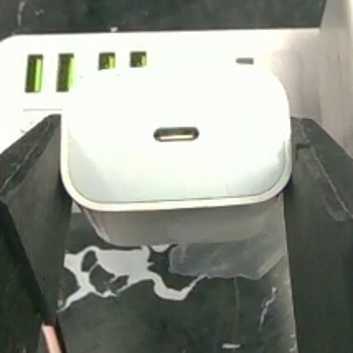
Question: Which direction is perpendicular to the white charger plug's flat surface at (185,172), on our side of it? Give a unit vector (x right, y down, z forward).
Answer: [-0.01, -0.22, -0.98]

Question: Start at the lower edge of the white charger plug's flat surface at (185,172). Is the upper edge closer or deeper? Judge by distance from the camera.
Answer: Deeper

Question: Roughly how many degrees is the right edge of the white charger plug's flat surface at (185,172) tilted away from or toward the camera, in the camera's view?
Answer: 0°

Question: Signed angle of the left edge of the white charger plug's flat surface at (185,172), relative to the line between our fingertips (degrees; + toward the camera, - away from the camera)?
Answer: 2

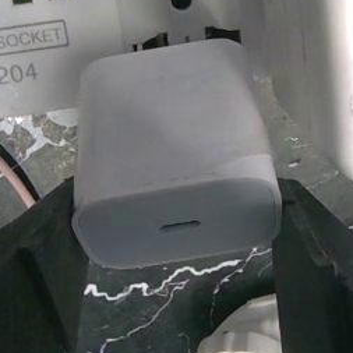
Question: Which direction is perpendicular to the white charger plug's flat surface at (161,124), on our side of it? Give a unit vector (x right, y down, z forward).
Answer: [-0.14, -0.62, -0.77]

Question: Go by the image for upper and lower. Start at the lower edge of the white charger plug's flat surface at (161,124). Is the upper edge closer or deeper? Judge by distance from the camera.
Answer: Deeper

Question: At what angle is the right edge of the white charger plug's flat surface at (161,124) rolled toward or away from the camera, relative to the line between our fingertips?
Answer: Toward by 6°

